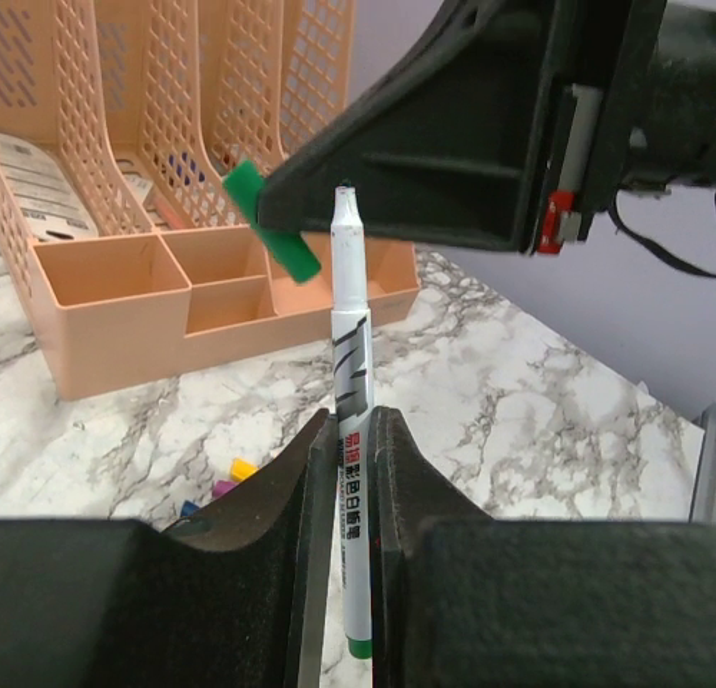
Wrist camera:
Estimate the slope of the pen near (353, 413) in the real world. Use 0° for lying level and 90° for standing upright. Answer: 53°
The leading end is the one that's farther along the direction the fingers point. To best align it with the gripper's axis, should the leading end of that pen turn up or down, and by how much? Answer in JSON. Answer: {"turn": "down", "degrees": 51}
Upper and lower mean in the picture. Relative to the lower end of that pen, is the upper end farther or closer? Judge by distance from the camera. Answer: Closer
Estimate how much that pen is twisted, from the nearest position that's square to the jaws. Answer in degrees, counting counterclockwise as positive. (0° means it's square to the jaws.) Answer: 0
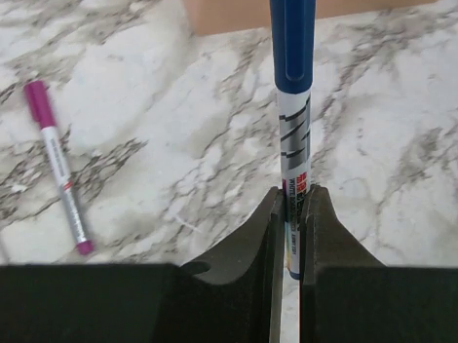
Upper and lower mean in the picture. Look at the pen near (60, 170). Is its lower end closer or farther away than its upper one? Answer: Closer
